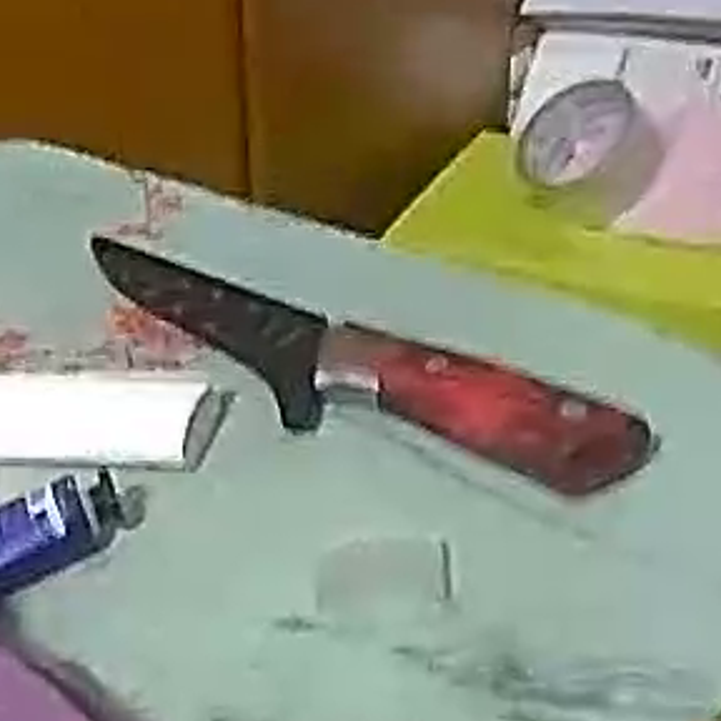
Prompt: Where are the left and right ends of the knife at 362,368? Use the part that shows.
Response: 82,268 and 644,473

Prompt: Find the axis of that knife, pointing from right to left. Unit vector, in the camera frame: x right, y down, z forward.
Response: (-0.74, -0.28, 0.61)

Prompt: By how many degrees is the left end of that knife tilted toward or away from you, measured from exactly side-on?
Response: Away by 39 deg.

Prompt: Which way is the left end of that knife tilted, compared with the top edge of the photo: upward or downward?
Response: Up.

